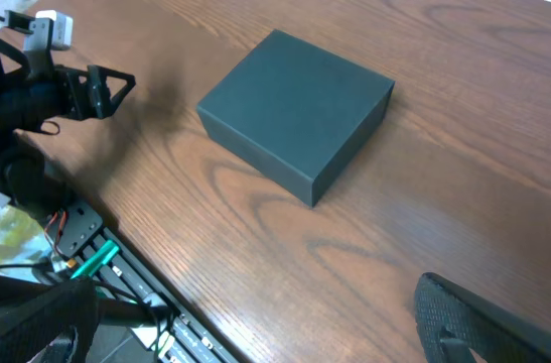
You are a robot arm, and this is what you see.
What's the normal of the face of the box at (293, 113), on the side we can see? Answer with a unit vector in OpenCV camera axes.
x=-0.10, y=-0.43, z=-0.90
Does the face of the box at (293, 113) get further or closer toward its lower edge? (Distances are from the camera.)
Closer
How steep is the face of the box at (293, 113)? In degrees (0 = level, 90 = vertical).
0°
